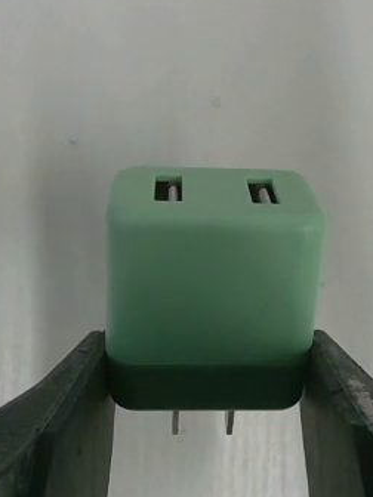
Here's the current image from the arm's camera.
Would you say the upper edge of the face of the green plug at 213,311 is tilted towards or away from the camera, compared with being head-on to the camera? Towards.
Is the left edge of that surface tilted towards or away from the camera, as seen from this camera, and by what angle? Towards by 4 degrees.
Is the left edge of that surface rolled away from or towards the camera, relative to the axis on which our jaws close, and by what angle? Towards by 4 degrees.
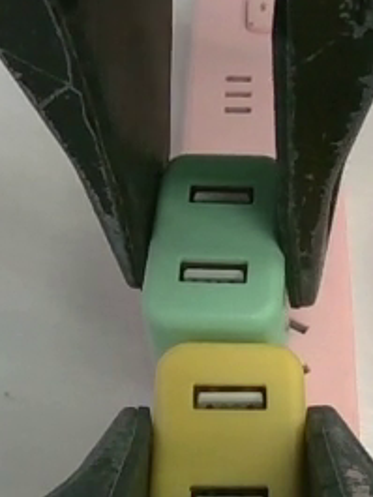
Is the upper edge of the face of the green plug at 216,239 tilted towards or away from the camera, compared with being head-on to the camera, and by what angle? Away by 32 degrees.
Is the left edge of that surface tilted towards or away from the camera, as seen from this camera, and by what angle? Away by 2 degrees.
